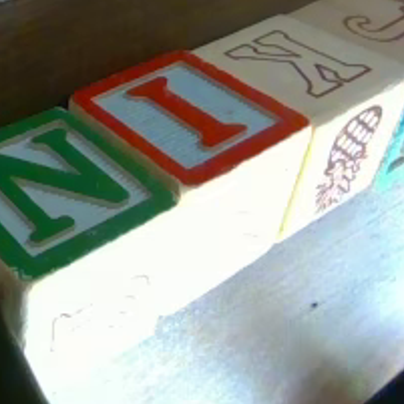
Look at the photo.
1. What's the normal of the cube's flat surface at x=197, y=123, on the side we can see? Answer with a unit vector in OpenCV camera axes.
(0.22, -0.68, -0.70)
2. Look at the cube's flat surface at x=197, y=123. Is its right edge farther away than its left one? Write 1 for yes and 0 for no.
1
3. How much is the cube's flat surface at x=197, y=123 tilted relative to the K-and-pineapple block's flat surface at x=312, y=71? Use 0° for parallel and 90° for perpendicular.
0°
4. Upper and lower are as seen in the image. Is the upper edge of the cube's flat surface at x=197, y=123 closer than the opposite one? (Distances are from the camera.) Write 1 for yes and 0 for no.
0
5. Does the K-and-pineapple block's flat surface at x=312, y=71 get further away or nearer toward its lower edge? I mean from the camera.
nearer
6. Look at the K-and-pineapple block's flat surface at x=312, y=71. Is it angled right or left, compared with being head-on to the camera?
right
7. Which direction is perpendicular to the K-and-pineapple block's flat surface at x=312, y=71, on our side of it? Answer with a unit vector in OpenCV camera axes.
(0.22, -0.69, -0.69)
